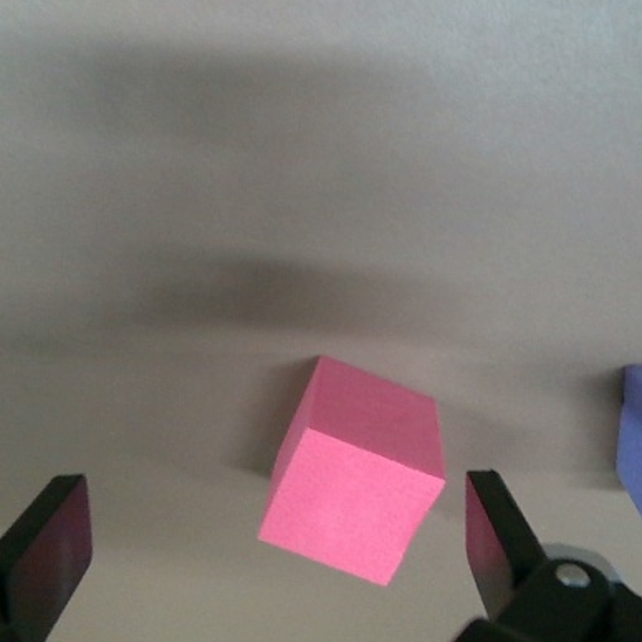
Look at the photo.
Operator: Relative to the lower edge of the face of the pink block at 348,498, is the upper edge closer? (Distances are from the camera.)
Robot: Yes
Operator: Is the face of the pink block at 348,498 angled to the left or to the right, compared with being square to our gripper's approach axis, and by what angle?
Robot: To the left by 6°
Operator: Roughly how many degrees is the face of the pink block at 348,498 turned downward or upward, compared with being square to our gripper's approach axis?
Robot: Downward by 10°
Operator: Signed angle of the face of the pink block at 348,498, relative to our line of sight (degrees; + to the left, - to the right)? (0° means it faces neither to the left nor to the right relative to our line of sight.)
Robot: 4
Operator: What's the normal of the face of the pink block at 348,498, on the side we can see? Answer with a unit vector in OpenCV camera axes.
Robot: [-0.09, 0.39, -0.92]
